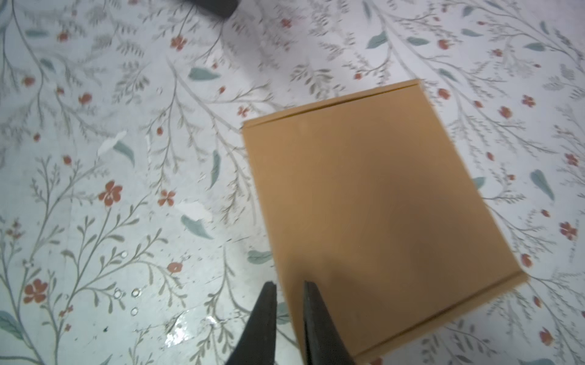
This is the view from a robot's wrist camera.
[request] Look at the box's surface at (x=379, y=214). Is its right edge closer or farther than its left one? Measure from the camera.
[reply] Farther.
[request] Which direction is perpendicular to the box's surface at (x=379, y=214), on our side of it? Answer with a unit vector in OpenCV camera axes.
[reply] x=0.11, y=-0.26, z=-0.96
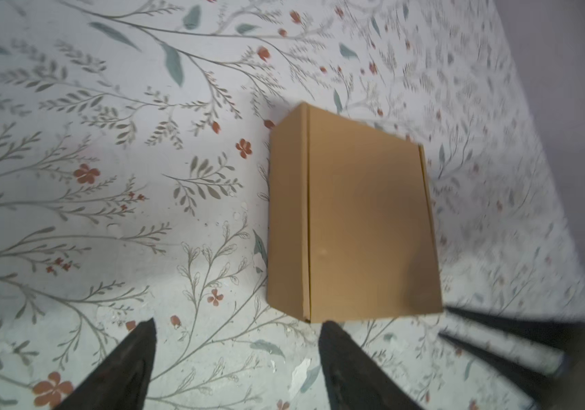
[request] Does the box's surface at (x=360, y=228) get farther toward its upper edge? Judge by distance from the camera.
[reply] Yes.
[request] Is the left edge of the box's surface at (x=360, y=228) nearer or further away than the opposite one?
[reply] Nearer.
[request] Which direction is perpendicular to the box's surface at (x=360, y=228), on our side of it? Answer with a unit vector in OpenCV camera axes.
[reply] x=0.55, y=-0.17, z=-0.82
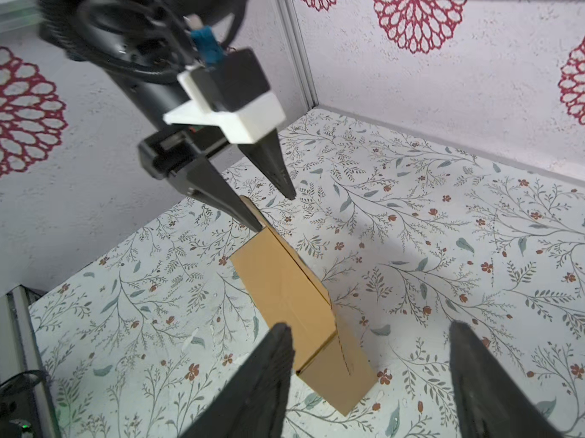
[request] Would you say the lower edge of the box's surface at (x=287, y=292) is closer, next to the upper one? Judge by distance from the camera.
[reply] Yes.
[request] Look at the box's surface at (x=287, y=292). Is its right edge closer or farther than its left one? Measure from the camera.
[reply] Closer.
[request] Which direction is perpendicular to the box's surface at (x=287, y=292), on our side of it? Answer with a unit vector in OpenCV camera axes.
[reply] x=-0.38, y=-0.59, z=-0.71
